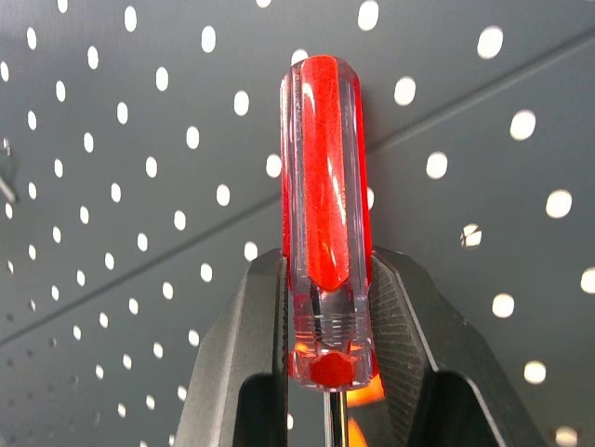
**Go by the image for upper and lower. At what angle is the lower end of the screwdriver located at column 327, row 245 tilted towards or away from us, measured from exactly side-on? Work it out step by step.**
Ends: lower column 338, row 446; upper column 316, row 55
Axis, upper to lower (right, down, forward): x=0.05, y=0.99, z=-0.11
Result: towards us by 4°

